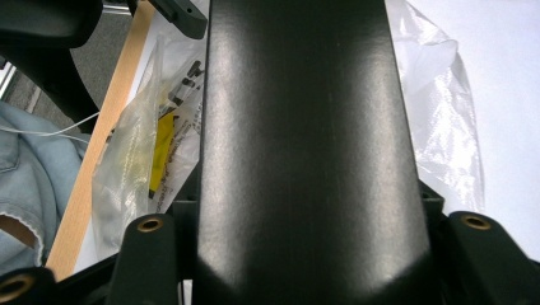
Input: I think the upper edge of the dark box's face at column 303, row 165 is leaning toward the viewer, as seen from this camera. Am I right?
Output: No.
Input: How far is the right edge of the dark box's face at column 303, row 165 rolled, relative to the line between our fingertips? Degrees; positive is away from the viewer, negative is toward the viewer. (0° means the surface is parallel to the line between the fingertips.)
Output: 0
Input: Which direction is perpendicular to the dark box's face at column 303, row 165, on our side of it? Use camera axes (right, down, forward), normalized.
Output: (0.01, -0.32, -0.95)
